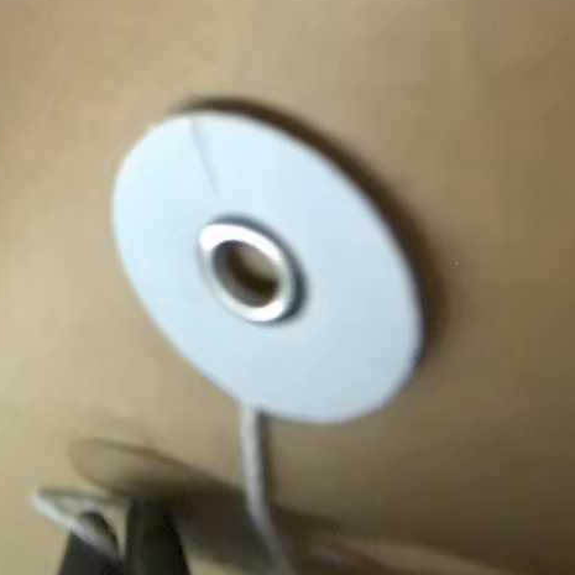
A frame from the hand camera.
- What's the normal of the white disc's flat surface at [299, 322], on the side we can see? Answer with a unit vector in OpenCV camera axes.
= (-0.31, 0.71, -0.63)
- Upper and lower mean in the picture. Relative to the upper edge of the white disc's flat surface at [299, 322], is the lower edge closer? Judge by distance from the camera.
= Nope
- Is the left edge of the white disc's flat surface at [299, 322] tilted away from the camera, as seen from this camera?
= Yep
